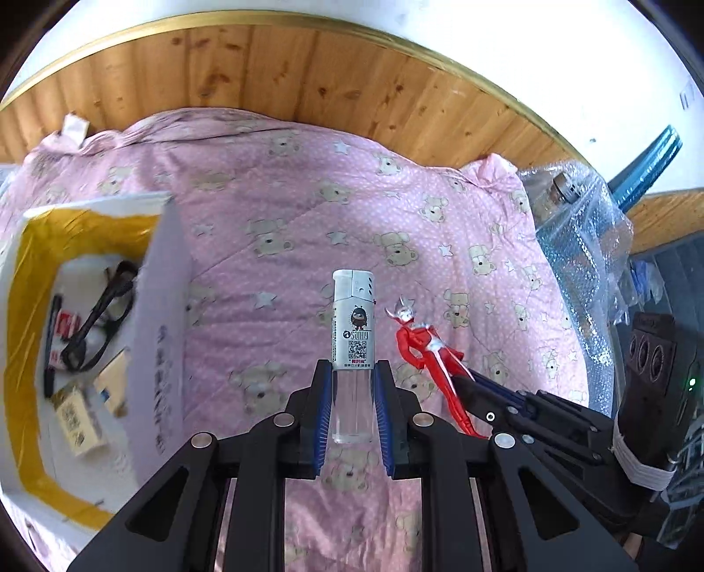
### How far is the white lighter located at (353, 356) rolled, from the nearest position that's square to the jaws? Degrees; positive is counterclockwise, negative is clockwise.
-2

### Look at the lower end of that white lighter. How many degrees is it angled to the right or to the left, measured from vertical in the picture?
2° to the left

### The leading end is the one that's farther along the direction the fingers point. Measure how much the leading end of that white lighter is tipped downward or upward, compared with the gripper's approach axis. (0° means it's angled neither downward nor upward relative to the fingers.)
65° upward

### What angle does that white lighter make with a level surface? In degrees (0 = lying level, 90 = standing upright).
13°

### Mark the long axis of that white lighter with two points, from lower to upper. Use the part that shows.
(350, 443) and (356, 269)

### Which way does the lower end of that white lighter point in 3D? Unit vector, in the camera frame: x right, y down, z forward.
[-0.03, 0.98, -0.21]

